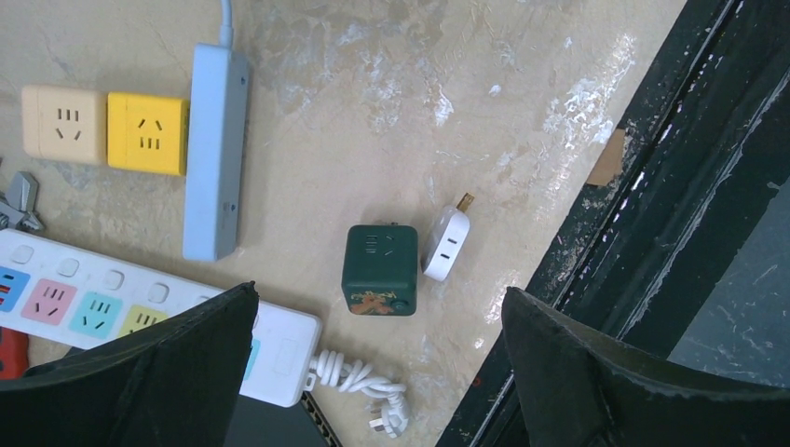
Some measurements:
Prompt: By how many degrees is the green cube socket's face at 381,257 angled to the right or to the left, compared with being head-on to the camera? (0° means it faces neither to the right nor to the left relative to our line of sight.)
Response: 5° to the left

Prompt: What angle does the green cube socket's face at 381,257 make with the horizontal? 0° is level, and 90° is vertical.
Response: 43°

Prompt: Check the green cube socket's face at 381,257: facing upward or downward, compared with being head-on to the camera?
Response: upward

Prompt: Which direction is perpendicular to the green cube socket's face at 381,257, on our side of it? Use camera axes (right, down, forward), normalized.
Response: (-0.04, -0.57, -0.82)

